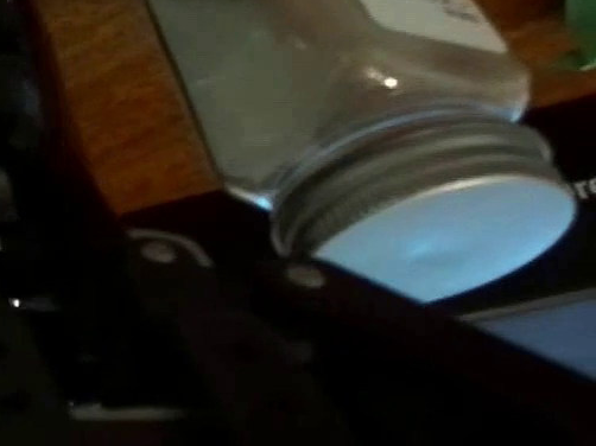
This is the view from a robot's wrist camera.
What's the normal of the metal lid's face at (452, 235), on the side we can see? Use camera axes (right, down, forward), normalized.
(0.23, 0.82, -0.53)

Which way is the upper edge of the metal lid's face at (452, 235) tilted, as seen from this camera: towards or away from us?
Towards us.

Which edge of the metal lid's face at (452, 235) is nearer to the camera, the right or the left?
The left edge.

